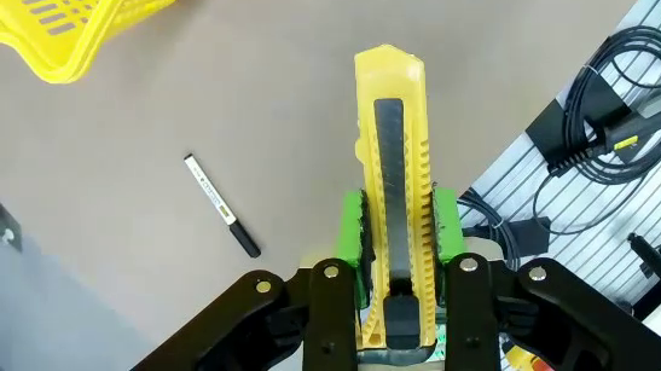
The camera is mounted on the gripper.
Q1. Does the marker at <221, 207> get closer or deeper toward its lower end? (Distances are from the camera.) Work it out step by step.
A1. Ends: lower <257, 256>; upper <187, 155>
Axis, upper to lower (right, down, forward): (0.53, 0.80, 0.28)
Result: deeper

